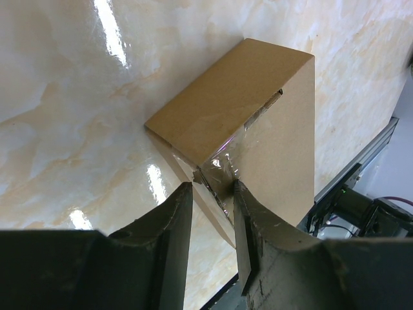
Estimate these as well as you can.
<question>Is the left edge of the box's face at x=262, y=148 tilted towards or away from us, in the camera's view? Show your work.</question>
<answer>Normal (right, down, forward): (0.63, 0.43, -0.65)
Result: towards us</answer>
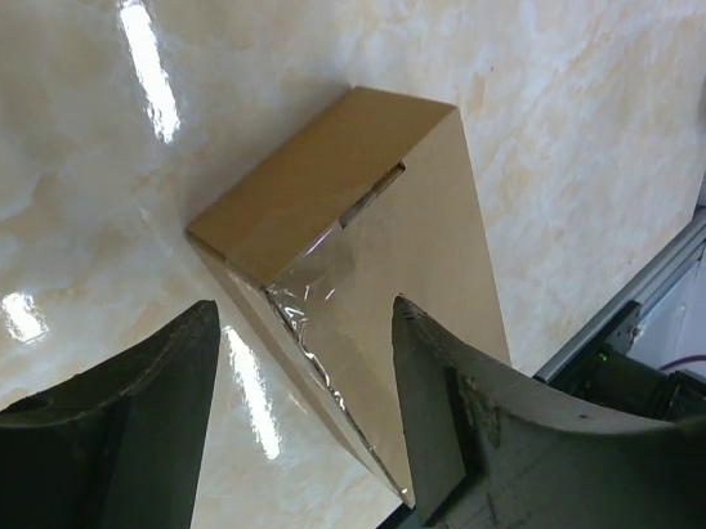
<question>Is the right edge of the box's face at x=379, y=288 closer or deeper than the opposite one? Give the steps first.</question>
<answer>Normal (right, down, forward): (0.67, 0.35, -0.65)
Result: deeper</answer>
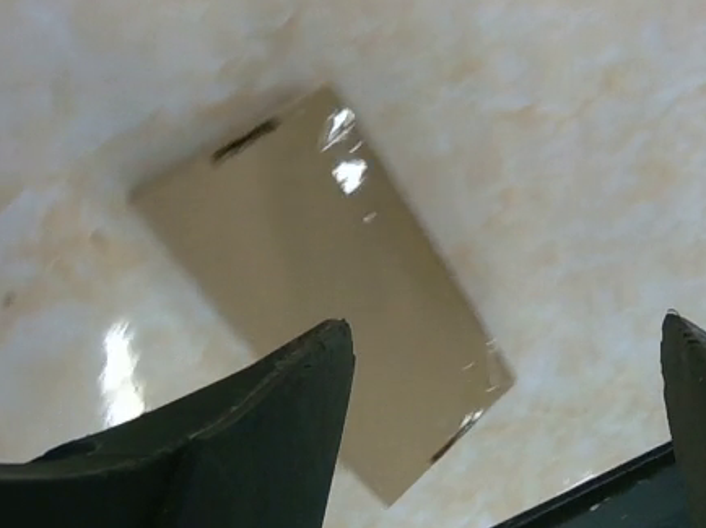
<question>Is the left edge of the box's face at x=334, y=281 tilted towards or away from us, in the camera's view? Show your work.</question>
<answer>Normal (right, down, forward): (0.35, 0.11, -0.93)
Result: towards us</answer>
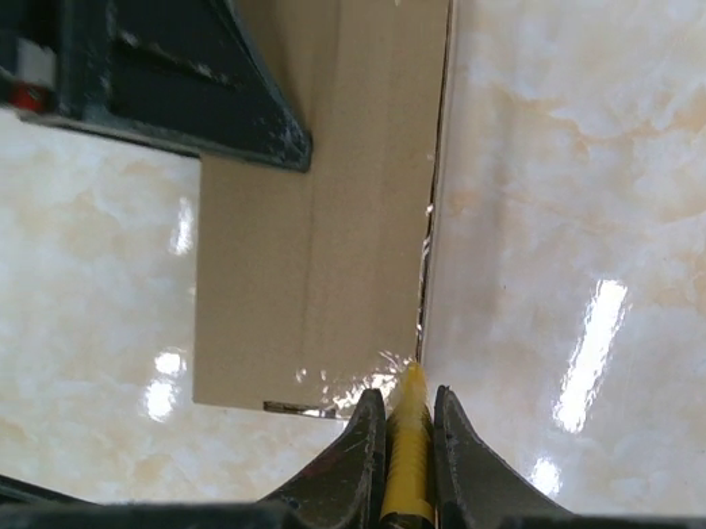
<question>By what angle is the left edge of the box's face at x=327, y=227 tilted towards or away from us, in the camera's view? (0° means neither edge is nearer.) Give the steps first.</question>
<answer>Normal (right, down, forward): (-0.19, 0.03, -0.98)
Result: 13° away from us</answer>
